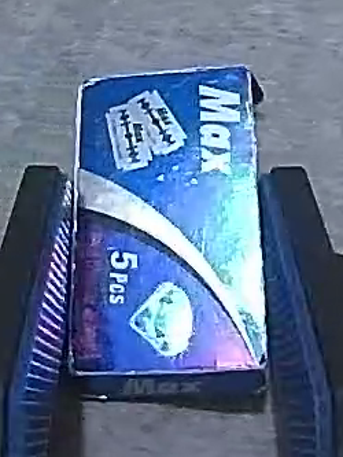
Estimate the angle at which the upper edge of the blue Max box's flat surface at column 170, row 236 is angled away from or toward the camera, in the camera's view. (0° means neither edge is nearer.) 16 degrees away from the camera
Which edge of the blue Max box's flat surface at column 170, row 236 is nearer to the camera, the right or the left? the right edge
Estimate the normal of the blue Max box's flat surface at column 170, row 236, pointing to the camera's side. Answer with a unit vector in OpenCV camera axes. (-0.16, -0.29, -0.94)
